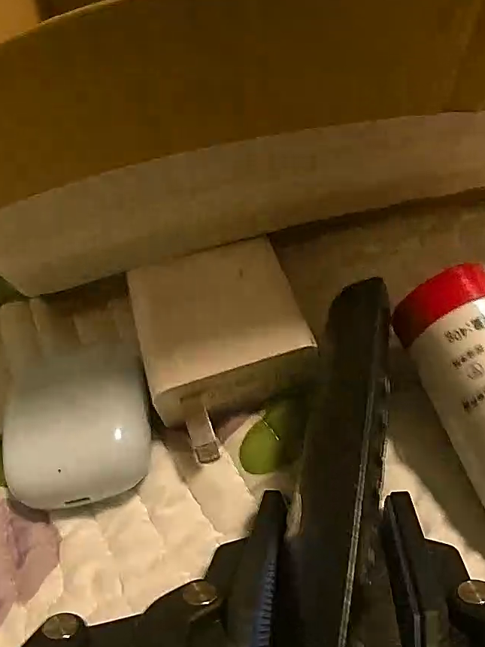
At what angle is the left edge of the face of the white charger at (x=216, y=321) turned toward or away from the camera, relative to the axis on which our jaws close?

Toward the camera by 5°.

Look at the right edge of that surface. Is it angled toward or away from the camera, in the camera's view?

Toward the camera.

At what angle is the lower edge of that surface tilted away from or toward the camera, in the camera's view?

Toward the camera by 29°.

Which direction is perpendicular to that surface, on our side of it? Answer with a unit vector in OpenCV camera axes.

x=-0.08, y=-0.47, z=-0.88

